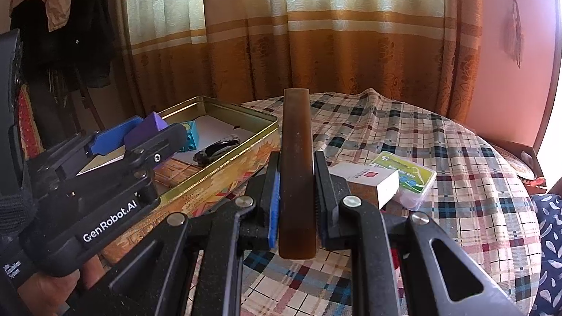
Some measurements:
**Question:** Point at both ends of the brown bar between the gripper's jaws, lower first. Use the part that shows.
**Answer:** (x=296, y=259) and (x=296, y=88)

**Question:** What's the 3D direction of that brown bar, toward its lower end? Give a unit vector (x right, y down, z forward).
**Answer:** [-0.04, 0.90, -0.44]

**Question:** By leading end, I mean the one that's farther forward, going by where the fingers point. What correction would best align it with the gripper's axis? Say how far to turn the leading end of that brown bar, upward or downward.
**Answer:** turn it down by 34°

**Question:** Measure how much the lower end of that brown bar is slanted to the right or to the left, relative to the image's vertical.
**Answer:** 0°

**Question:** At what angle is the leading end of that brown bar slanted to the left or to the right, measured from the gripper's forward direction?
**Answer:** 0°

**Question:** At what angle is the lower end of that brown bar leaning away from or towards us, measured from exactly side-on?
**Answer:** towards by 26°

